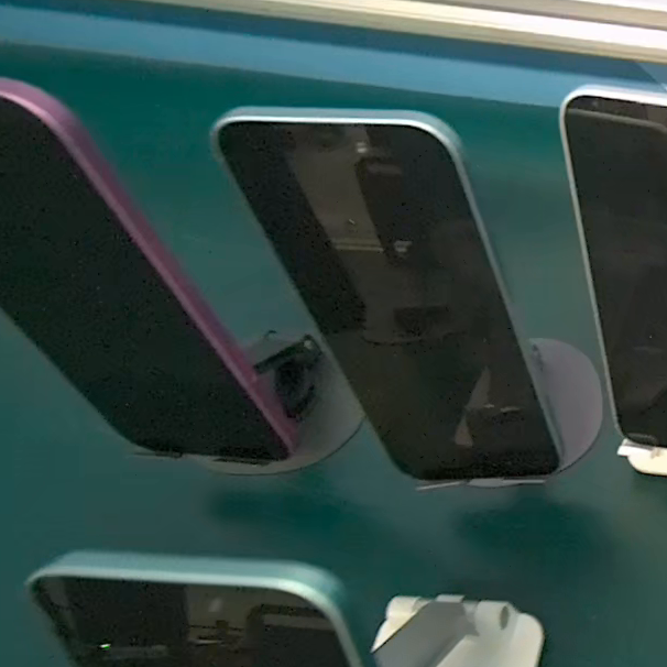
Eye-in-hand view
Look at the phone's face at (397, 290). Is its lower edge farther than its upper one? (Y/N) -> Y
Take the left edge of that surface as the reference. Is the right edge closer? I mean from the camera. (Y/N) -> Y
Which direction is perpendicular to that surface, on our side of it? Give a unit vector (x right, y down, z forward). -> x=-0.35, y=0.61, z=-0.71
